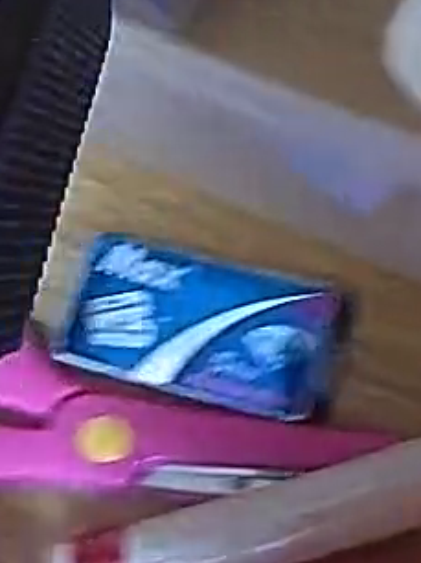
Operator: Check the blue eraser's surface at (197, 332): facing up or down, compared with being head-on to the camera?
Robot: up
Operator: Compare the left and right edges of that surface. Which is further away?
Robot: the left edge
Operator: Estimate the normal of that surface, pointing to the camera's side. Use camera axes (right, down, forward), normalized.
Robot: (-0.20, -0.27, -0.94)
